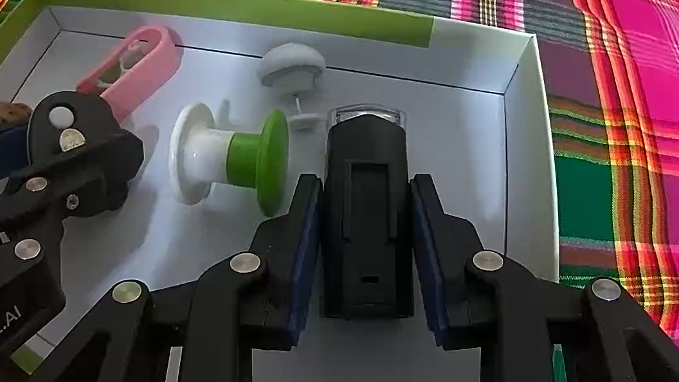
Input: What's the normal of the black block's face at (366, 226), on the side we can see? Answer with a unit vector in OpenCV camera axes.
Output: [-0.04, -0.32, -0.95]
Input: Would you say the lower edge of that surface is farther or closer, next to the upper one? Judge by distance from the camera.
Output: Closer.
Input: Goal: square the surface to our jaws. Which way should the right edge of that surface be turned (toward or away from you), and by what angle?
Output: 0°.
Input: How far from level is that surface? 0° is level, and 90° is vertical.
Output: 5°.
